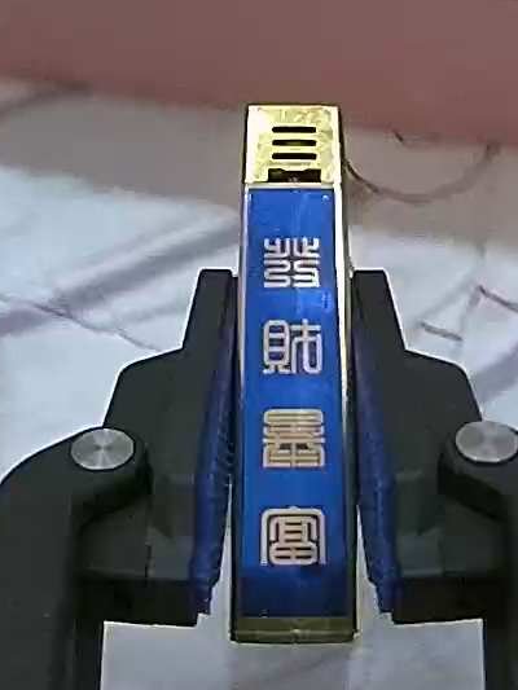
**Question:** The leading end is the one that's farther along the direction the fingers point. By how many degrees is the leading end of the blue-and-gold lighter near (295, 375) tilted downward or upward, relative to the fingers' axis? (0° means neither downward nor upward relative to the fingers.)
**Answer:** 39 degrees upward

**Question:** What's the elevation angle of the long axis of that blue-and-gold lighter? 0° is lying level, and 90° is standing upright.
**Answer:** 5 degrees

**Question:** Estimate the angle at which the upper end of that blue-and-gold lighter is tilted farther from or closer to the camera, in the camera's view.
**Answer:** 19 degrees farther from the camera

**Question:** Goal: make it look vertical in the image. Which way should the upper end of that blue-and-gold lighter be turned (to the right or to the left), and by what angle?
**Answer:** turn it 1 degree to the left

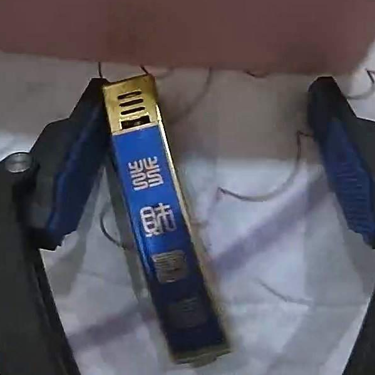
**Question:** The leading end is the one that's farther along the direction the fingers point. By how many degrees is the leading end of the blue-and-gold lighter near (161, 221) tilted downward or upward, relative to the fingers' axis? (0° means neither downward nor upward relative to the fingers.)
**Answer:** 37 degrees upward

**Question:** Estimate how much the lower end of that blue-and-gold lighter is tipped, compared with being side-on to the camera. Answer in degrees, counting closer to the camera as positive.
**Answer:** 6

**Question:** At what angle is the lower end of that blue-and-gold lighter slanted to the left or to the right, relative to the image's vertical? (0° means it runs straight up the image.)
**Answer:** 16 degrees to the right

